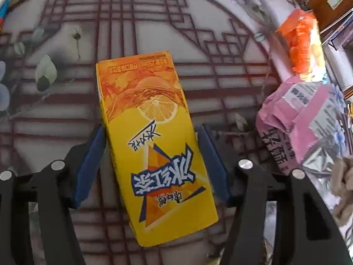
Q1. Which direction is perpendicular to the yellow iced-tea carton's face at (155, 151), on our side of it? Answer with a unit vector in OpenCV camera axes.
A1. (0.24, -0.13, -0.96)

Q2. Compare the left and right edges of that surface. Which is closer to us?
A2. Left

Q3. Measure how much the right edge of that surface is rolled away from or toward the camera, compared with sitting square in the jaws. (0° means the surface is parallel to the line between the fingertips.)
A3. Away by 6°

